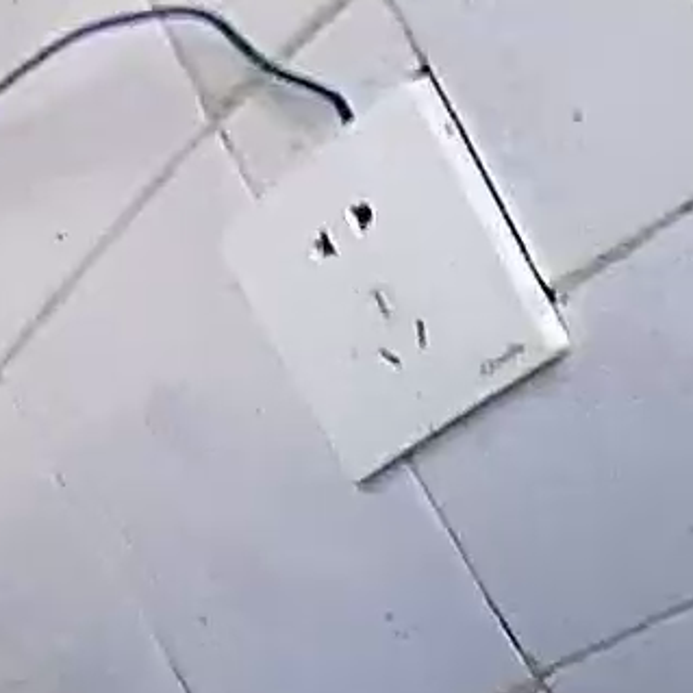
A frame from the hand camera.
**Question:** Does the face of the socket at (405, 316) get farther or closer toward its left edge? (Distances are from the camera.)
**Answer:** Farther.

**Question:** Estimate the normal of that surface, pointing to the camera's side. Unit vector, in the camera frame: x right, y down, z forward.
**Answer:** x=-0.68, y=0.26, z=-0.68

